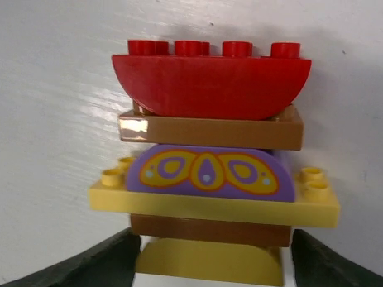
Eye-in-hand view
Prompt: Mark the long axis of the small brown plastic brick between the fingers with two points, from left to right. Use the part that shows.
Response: (130, 224) and (290, 237)

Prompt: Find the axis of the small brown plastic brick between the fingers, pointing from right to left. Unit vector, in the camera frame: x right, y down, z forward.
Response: (-0.98, -0.05, 0.19)

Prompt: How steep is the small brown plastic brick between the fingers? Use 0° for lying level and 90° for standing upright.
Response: 2 degrees

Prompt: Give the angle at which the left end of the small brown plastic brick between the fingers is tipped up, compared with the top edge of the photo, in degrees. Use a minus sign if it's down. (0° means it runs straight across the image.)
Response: 5

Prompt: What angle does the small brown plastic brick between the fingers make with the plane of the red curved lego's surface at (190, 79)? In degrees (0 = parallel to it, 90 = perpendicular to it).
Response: 2 degrees

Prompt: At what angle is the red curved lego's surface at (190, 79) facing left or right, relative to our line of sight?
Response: 14 degrees left

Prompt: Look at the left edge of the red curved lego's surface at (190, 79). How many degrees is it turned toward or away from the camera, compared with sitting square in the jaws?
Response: 7 degrees away from the camera

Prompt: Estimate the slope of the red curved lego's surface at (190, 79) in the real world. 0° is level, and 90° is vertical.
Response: 2 degrees

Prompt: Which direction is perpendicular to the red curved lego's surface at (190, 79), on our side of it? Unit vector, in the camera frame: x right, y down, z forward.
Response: (-0.24, 0.30, -0.92)

